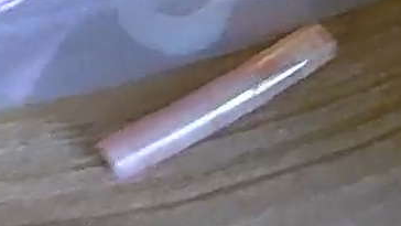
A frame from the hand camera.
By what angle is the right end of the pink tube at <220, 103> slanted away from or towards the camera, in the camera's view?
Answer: Away by 12 deg.
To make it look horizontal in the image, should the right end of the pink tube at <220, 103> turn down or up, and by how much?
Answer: Turn it down by 30 deg.
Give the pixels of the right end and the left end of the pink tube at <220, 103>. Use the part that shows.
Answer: <332, 34> and <104, 164>
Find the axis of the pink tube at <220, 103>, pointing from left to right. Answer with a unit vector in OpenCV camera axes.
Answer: (0.84, -0.51, 0.17)
